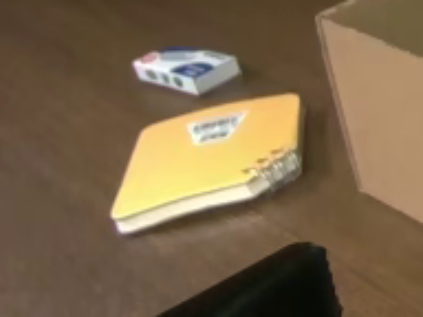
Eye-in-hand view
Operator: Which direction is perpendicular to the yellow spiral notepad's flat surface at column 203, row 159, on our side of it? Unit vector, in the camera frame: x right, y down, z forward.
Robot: x=-0.33, y=-0.78, z=-0.53
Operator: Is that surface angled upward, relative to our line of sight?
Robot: yes
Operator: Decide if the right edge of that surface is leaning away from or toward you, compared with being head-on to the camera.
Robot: toward me
